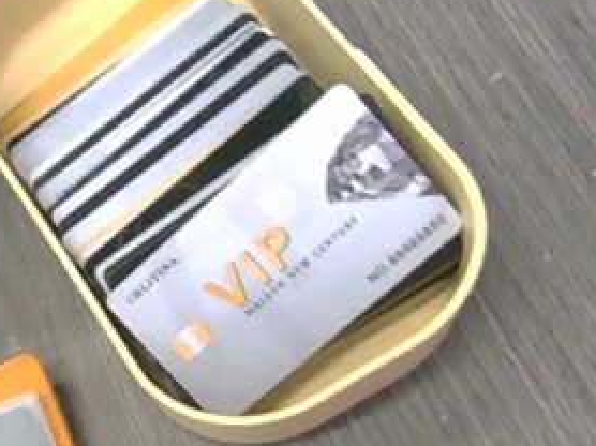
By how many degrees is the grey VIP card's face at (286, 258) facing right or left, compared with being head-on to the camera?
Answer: Right by 12°.
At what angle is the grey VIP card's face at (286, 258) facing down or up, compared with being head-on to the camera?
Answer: Up by 1°.
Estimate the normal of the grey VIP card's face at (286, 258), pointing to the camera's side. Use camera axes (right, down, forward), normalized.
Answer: x=0.22, y=-0.05, z=-0.97
